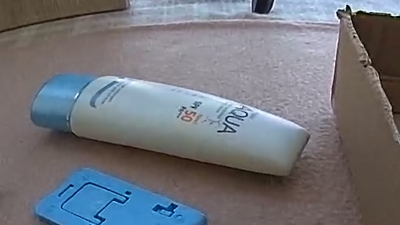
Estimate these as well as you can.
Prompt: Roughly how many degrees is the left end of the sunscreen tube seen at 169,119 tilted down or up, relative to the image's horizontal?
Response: Up by 12°.

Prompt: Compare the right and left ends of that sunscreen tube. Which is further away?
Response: Left.

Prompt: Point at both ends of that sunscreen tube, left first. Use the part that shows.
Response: 33,97 and 303,156

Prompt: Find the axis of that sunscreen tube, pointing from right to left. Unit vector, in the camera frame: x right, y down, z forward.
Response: x=-0.91, y=-0.22, z=0.34

